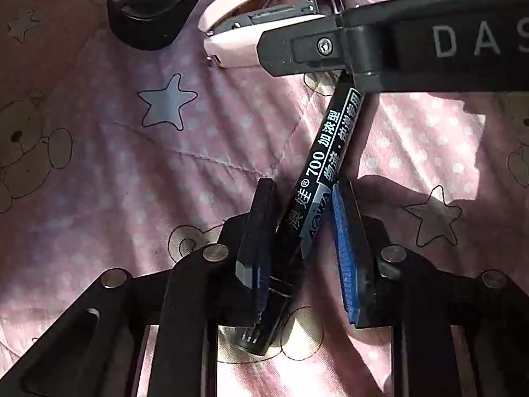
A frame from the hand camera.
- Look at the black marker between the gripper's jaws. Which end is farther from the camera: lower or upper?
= The upper end
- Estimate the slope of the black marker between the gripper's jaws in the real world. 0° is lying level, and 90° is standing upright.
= 1°
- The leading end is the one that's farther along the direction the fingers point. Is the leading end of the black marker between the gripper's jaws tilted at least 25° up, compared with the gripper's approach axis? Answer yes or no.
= Yes
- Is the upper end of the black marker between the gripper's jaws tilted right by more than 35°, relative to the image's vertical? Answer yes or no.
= No
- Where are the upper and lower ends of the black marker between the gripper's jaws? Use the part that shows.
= column 352, row 74 and column 255, row 353
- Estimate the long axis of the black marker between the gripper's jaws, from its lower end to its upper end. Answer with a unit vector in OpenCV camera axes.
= (0.36, -0.90, 0.23)
